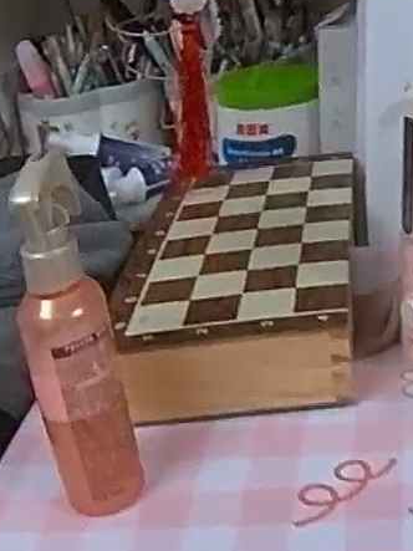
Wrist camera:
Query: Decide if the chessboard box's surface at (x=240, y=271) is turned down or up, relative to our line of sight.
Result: Up.
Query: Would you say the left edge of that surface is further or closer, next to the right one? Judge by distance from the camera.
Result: Further.
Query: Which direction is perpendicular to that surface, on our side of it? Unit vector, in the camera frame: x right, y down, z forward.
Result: x=-0.16, y=-0.90, z=-0.41
